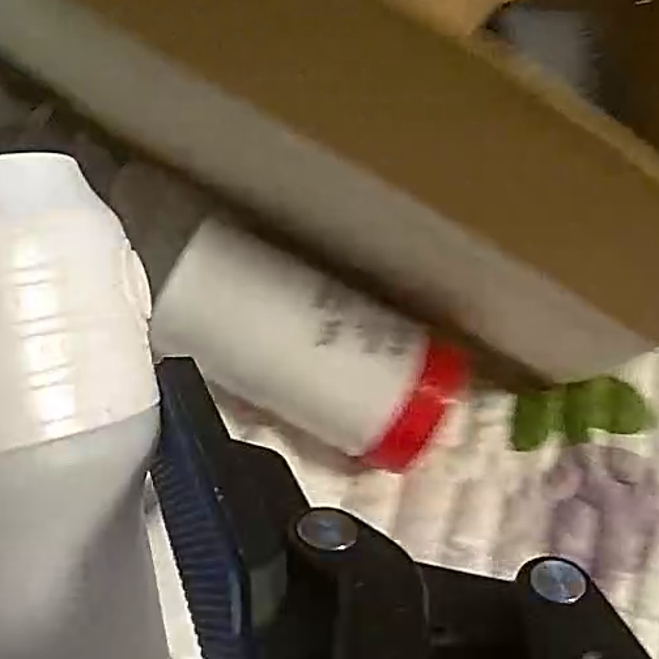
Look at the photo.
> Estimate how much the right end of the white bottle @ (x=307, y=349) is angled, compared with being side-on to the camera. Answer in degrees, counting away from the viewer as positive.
7
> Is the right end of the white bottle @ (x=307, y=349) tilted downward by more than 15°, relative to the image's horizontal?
Yes
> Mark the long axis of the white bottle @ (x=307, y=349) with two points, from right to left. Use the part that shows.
(x=444, y=427) and (x=169, y=270)
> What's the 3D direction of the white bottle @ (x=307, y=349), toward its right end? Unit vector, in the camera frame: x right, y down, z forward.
[0.86, 0.49, 0.13]
